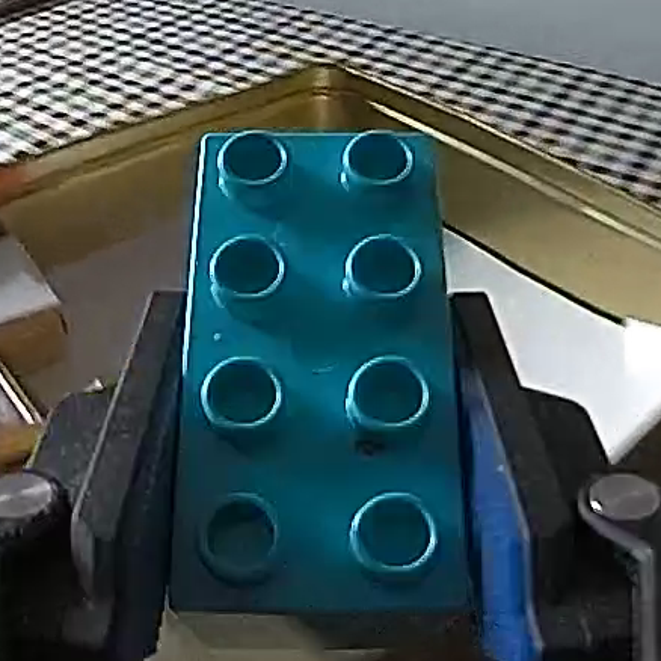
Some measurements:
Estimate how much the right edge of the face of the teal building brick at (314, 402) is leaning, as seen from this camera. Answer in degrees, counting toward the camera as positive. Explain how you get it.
Normal (right, down, forward): (0.00, -0.40, -0.92)
Result: 1
